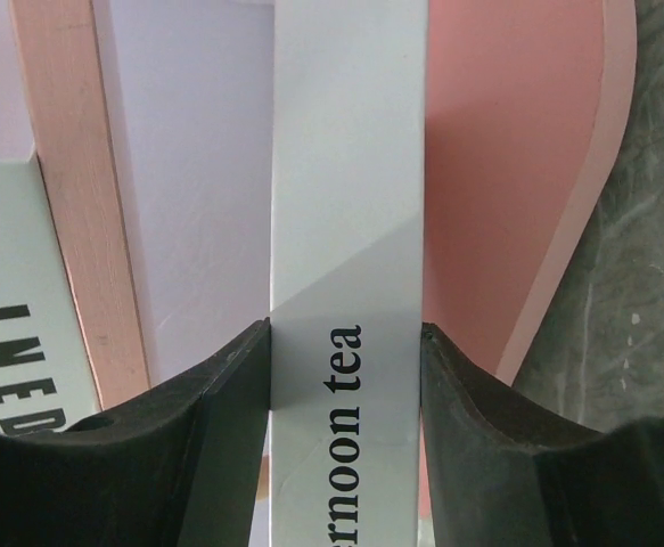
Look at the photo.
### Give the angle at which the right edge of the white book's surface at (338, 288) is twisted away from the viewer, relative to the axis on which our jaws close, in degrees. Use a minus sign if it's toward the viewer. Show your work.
Normal (right, down, forward): (-0.07, 0.03, -1.00)
Line between the fingertips: (1.00, 0.00, -0.07)
Result: 0

